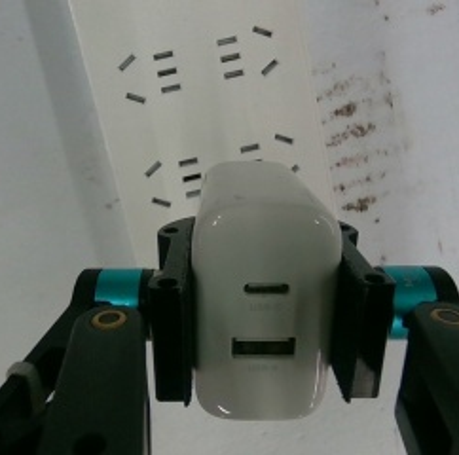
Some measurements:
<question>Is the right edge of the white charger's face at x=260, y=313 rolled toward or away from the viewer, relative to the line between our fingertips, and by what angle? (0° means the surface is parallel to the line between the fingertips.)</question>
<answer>0°</answer>
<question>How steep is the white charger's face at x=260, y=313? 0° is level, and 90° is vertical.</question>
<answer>7°</answer>
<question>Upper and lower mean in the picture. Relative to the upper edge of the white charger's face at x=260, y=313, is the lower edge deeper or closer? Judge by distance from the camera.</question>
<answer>deeper</answer>
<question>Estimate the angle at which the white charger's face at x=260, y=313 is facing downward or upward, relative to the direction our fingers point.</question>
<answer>2° up</answer>
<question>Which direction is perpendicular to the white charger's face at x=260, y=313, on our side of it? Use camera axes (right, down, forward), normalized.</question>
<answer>x=0.05, y=0.28, z=-0.96</answer>
